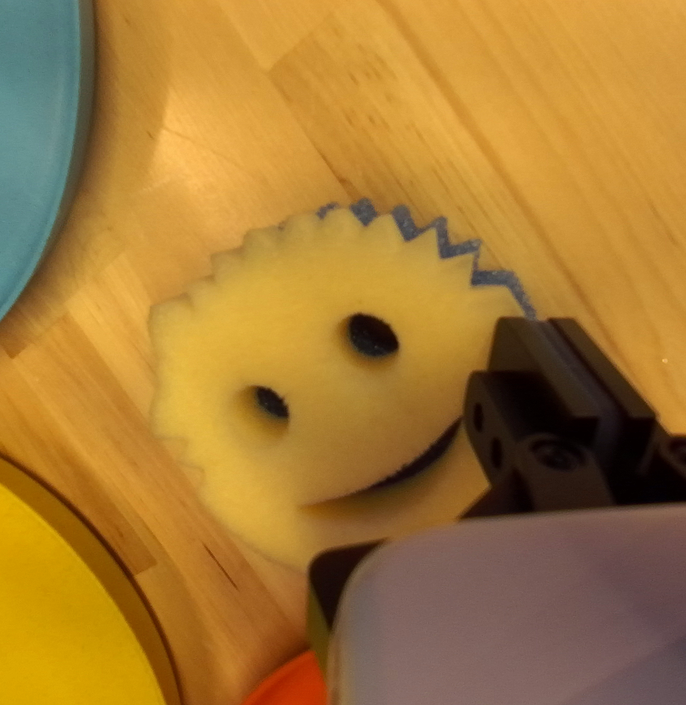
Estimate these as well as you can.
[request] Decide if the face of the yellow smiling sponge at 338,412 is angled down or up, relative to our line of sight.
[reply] Down
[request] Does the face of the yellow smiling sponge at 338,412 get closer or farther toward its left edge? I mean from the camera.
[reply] Farther
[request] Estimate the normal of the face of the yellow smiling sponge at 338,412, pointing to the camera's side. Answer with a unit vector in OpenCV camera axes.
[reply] (-0.22, 0.29, -0.93)
